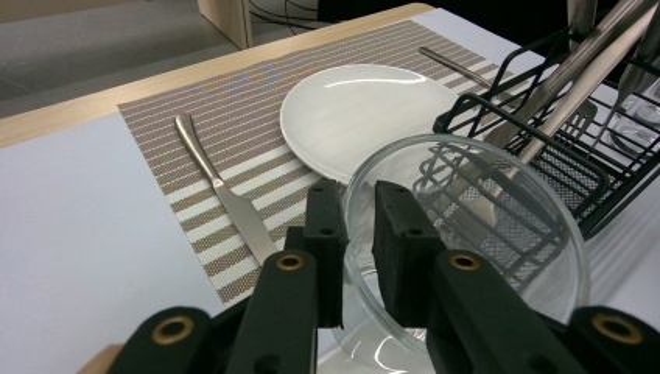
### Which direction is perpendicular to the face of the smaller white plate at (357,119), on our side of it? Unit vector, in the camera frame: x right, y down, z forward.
x=0.07, y=-0.63, z=-0.77

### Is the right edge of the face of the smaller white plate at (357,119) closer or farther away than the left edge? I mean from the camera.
farther away

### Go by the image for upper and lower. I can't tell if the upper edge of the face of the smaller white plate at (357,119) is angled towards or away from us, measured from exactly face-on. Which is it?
away from us

